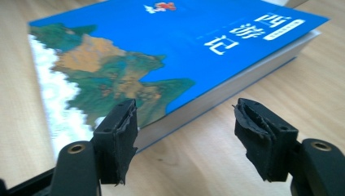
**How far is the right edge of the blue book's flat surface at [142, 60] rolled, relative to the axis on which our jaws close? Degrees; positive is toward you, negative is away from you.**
0

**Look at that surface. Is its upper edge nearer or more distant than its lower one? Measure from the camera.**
More distant

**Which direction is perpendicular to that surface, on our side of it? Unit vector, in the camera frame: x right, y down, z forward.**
(0.01, -0.57, -0.82)

